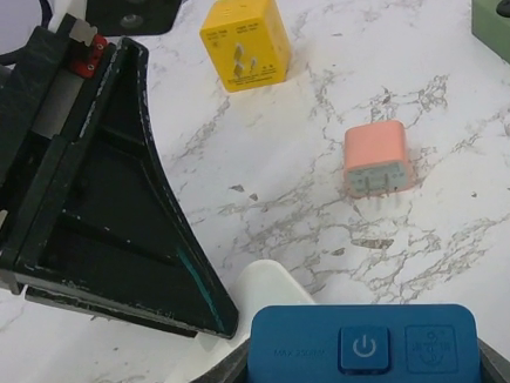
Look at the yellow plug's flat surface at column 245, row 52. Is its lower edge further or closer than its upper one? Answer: Further
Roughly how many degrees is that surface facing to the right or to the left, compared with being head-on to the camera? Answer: Left by 10 deg
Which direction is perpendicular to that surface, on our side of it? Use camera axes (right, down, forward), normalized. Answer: (-0.13, 0.66, -0.74)
